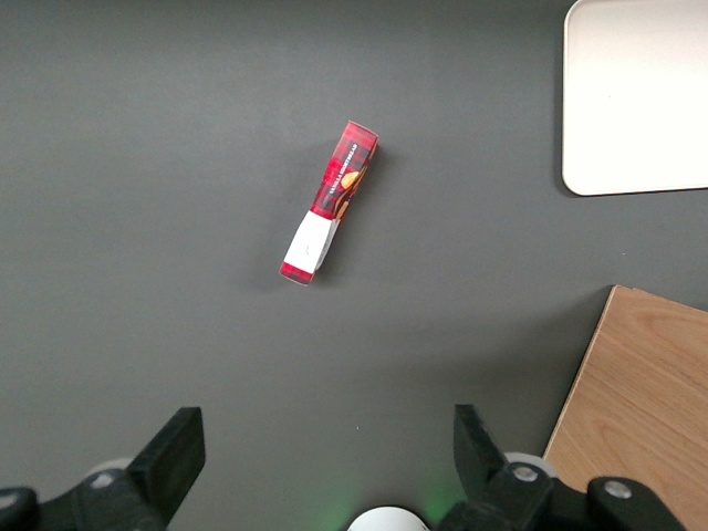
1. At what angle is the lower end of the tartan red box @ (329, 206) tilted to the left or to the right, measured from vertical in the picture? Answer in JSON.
{"direction": "left", "degrees": 25}
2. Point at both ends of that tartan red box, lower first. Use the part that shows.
(293, 280) and (365, 128)
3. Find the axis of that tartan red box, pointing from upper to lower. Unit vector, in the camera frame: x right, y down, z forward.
[-0.44, 0.88, 0.20]
